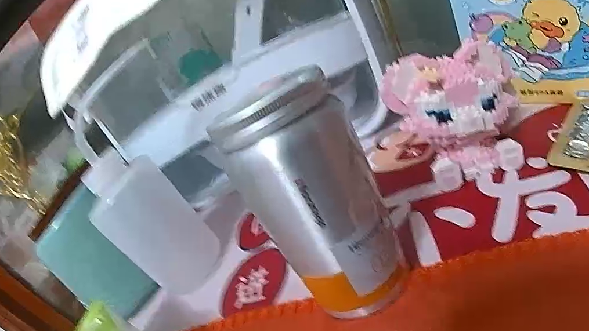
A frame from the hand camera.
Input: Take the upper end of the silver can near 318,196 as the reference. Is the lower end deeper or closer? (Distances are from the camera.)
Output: deeper
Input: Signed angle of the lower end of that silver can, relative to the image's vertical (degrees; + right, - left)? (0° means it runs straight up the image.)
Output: 28
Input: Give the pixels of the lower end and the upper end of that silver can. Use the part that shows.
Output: 380,309 and 259,84
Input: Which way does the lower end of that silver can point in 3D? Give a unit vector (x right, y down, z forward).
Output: x=0.46, y=0.84, z=0.29
